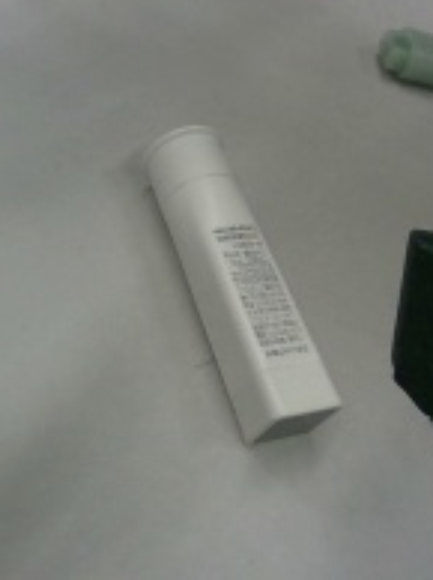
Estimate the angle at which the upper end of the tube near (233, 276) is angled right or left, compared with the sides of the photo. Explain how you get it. Ends: upper (167, 133); lower (304, 429)
Result: 25° left
